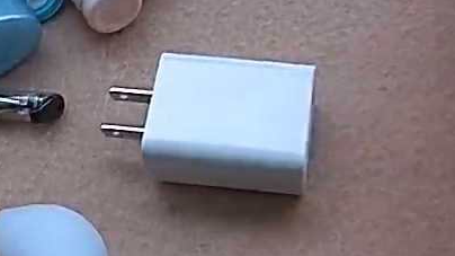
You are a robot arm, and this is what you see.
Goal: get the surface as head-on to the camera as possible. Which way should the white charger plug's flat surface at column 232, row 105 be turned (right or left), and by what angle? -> turn it 6 degrees right
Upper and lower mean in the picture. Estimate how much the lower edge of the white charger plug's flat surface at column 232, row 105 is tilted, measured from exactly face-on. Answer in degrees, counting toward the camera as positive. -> 27
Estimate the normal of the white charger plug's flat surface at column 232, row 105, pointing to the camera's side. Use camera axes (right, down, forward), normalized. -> (-0.10, -0.43, -0.90)
